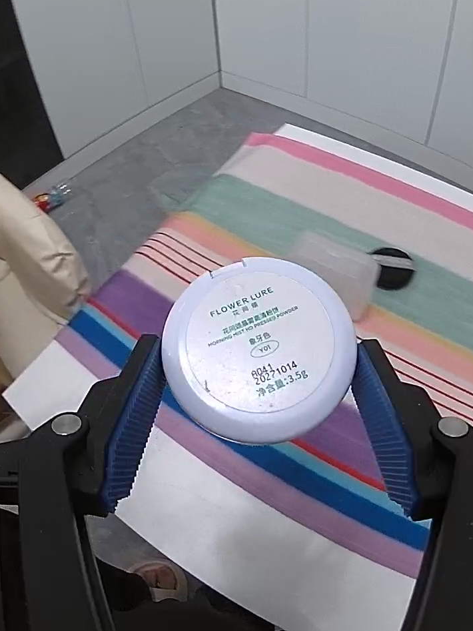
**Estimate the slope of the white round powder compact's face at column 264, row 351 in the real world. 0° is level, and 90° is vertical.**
10 degrees.

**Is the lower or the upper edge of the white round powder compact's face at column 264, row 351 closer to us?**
Lower.

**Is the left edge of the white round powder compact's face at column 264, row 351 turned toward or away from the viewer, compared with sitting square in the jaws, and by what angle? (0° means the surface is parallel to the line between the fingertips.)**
0 degrees.

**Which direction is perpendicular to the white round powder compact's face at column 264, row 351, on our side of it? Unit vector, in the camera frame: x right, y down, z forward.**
(-0.04, -0.37, -0.93)

